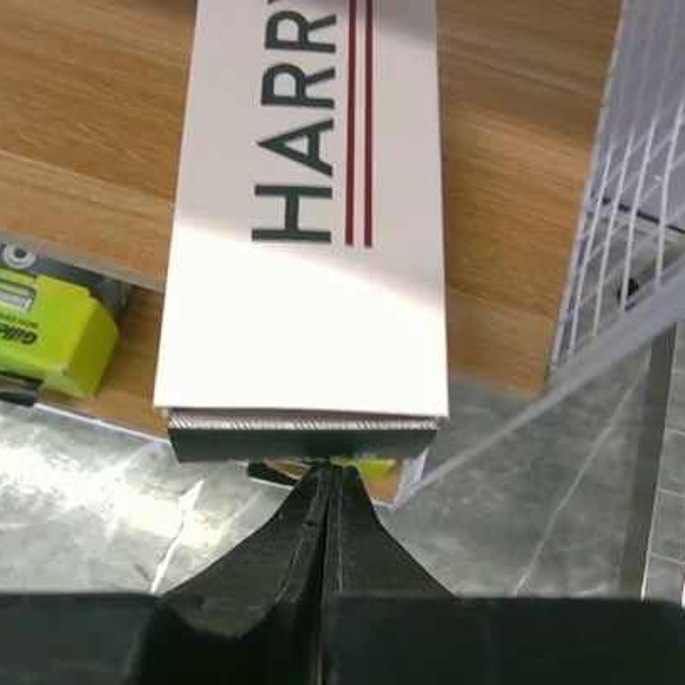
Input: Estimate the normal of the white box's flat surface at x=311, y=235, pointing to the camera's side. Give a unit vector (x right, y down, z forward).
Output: x=0.07, y=-0.40, z=-0.91
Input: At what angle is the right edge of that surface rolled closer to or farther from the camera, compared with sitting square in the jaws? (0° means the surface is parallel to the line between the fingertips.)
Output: 6 degrees farther
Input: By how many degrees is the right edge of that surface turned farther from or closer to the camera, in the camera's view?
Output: 2 degrees farther
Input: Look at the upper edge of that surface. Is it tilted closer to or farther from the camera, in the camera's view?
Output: farther
